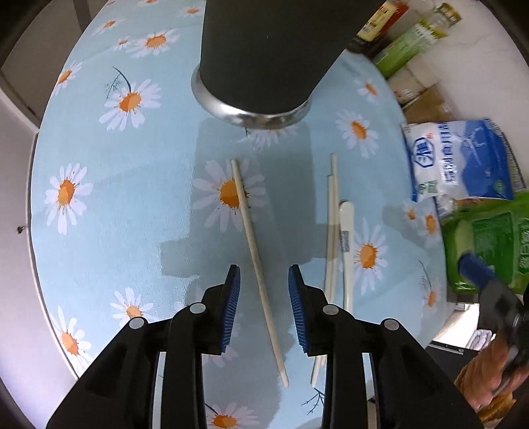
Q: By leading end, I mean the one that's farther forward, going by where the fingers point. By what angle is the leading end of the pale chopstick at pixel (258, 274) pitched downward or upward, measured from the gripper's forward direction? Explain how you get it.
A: Ends: upper (234, 159); lower (286, 387)
Axis, lower to upper (right, down, forward): (-0.21, -0.97, 0.10)
Fingers: (0.00, -0.23, 0.97)
Result: 70° upward
